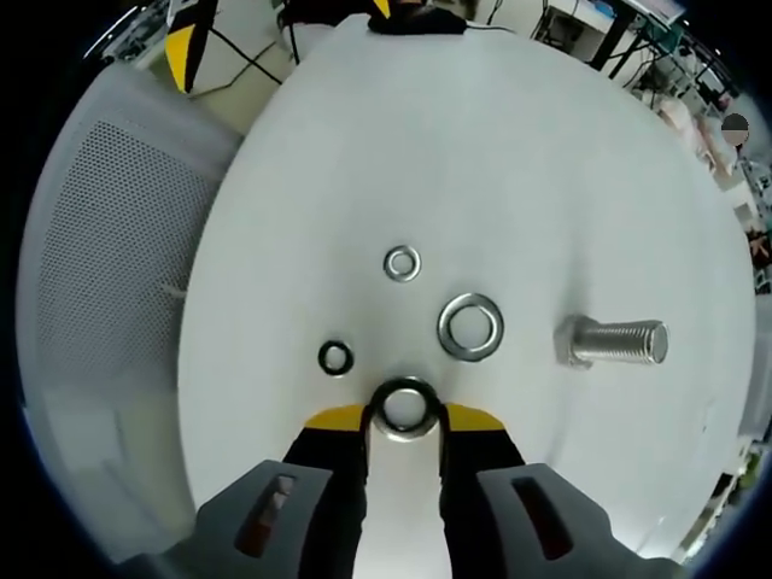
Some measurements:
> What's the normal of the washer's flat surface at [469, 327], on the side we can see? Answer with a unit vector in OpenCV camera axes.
x=-0.06, y=-0.16, z=-0.99
